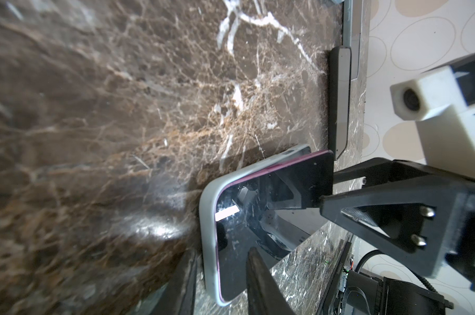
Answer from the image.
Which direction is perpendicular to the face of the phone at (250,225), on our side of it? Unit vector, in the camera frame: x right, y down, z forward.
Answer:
x=0.67, y=0.11, z=-0.73
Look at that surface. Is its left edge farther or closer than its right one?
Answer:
Closer.
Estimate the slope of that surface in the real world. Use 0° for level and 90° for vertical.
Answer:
7°.
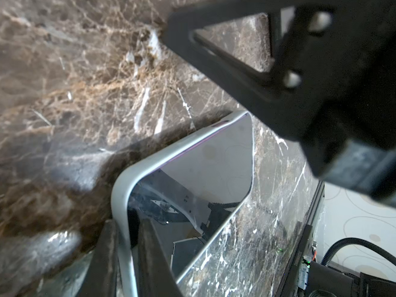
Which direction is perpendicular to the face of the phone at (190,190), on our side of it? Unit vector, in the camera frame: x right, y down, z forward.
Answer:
x=0.85, y=0.09, z=-0.52
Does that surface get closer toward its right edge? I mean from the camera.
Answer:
Nope.
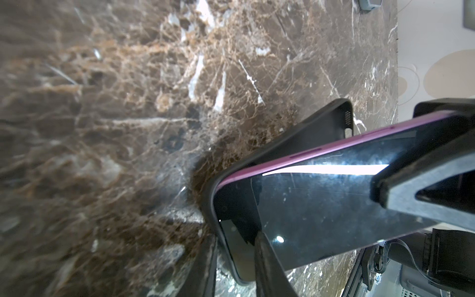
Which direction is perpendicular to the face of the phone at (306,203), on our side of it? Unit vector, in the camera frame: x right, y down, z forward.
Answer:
x=0.09, y=0.23, z=-0.97
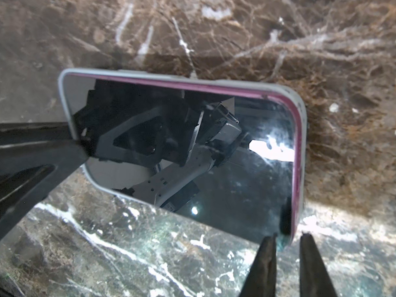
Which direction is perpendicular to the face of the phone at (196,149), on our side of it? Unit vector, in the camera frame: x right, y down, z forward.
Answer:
x=-0.63, y=0.36, z=-0.69
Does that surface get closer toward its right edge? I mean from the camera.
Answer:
Yep.
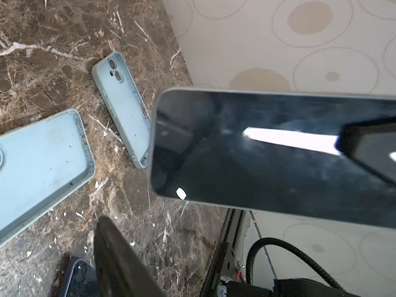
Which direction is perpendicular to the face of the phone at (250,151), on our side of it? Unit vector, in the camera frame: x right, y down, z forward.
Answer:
x=0.30, y=0.36, z=-0.88
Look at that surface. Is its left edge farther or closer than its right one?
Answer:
Closer.
